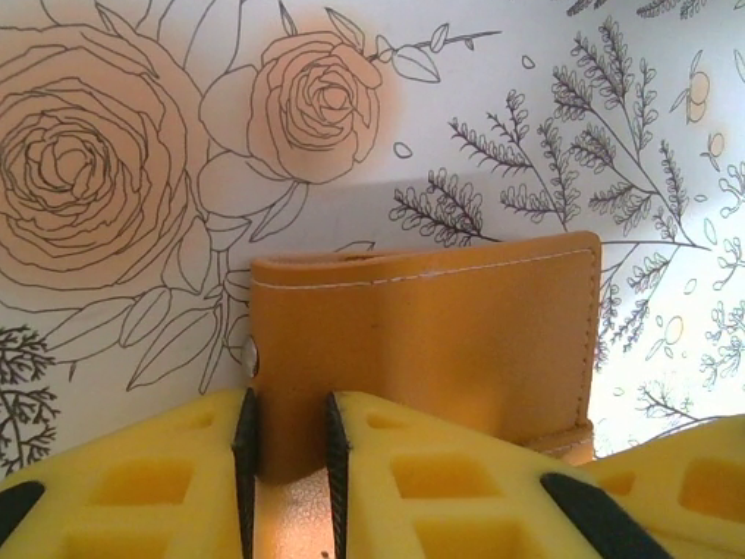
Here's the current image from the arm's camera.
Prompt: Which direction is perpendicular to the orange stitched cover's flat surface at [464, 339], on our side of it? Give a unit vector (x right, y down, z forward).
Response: [0.54, 0.26, -0.80]

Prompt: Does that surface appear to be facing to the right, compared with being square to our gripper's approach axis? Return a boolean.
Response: true

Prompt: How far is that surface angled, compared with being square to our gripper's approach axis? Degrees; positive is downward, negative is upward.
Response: -15

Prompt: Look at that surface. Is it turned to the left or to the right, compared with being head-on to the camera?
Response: to the right

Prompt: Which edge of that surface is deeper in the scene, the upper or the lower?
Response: the lower edge

